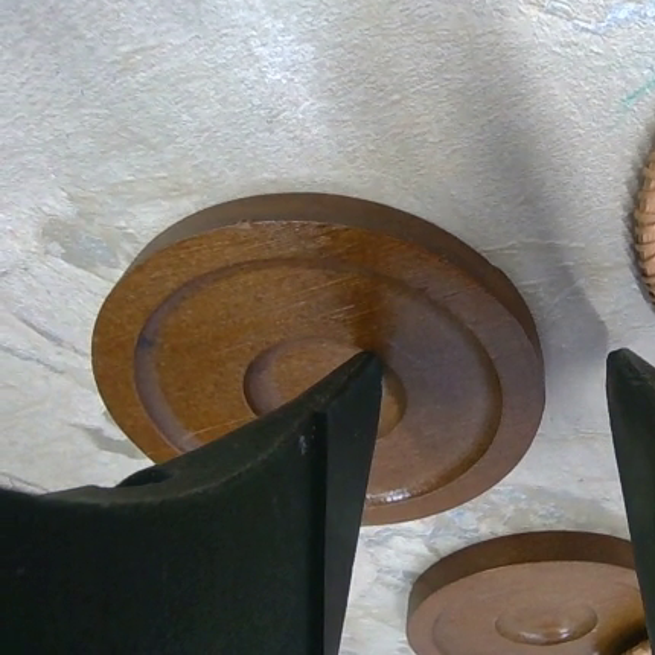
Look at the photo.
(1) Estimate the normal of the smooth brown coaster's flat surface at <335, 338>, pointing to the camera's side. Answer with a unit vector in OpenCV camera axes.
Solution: [-0.19, 0.65, -0.74]
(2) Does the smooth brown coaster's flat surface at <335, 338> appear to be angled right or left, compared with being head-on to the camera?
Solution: Left
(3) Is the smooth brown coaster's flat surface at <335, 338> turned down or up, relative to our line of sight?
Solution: Down
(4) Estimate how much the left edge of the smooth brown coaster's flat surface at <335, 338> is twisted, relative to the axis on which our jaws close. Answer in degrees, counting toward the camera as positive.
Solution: 2
